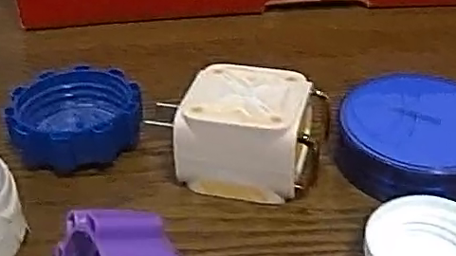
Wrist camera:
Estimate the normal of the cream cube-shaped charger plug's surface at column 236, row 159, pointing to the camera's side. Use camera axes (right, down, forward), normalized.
(-0.22, 0.54, -0.81)
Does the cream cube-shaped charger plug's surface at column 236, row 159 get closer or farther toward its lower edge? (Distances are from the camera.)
Farther.
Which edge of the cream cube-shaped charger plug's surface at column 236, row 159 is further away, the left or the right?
The left edge.
